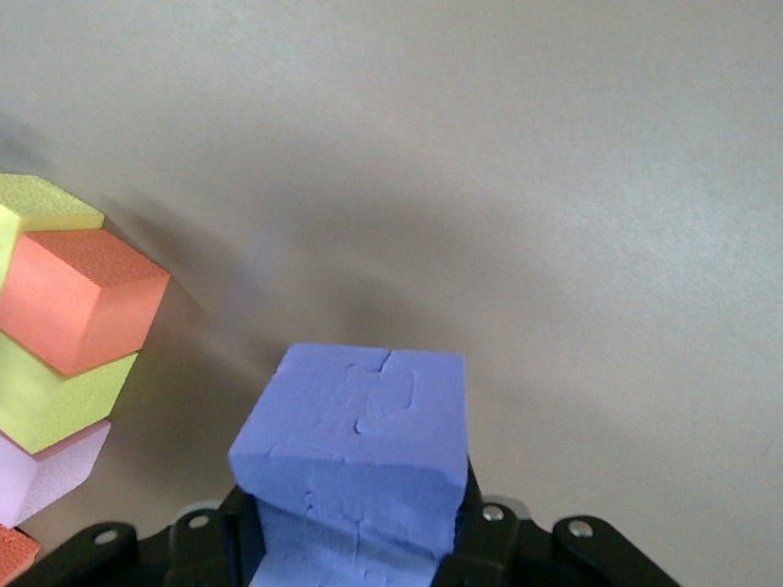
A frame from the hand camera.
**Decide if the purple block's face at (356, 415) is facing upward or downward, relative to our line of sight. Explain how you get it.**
Normal (right, down, forward): x=-0.01, y=-0.92, z=-0.39
Result: upward

